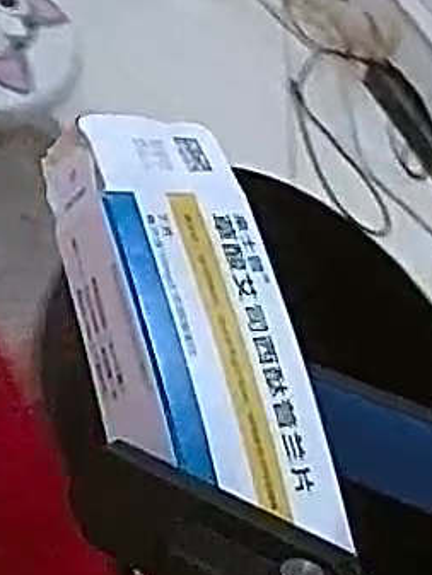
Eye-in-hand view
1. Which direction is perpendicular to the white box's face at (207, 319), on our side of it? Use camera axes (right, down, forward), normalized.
(0.64, -0.43, -0.64)
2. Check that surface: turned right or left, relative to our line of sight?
Right
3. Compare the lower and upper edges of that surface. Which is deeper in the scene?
The upper edge
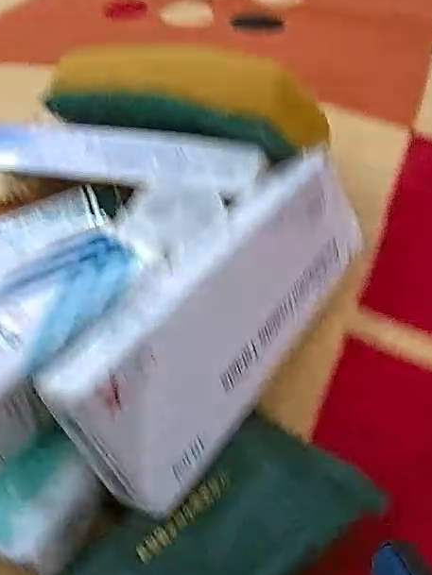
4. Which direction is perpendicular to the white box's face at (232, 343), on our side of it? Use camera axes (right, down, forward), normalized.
(0.73, 0.01, -0.69)
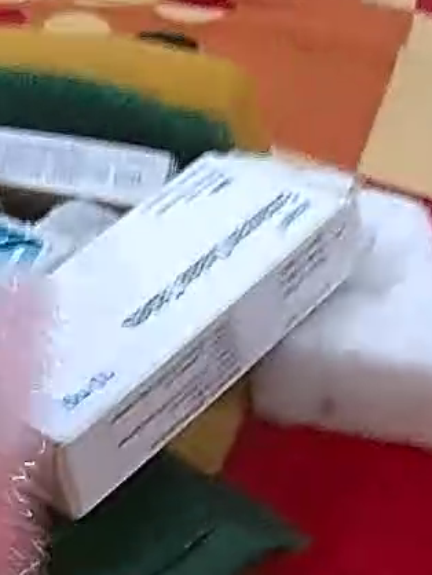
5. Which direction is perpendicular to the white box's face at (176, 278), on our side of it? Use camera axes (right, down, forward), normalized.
(0.00, -0.81, -0.58)
